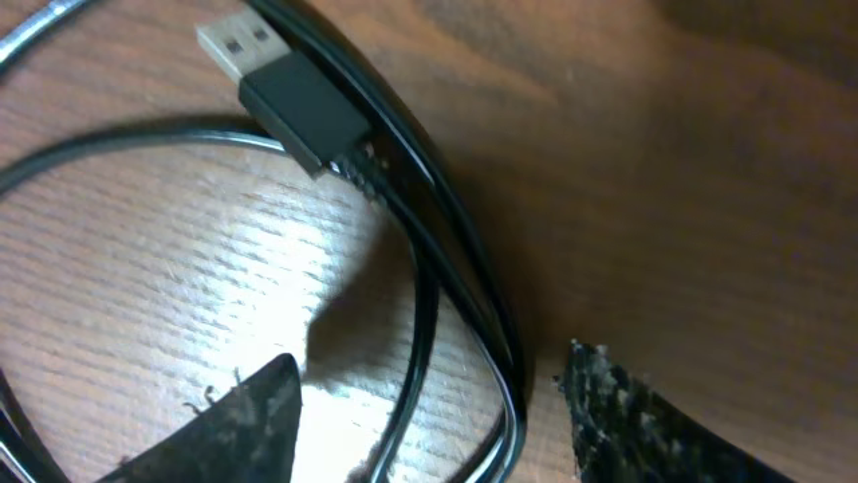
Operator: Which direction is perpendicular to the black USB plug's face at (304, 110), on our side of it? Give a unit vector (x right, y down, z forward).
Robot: [0.26, -0.26, -0.93]
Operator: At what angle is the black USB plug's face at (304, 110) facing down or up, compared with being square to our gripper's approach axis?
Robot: 41 degrees up
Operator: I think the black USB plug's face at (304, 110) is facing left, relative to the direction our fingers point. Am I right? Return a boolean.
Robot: false
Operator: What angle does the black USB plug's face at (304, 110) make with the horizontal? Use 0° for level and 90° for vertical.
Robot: 35 degrees
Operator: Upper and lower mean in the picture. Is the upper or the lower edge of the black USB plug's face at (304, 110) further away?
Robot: the upper edge
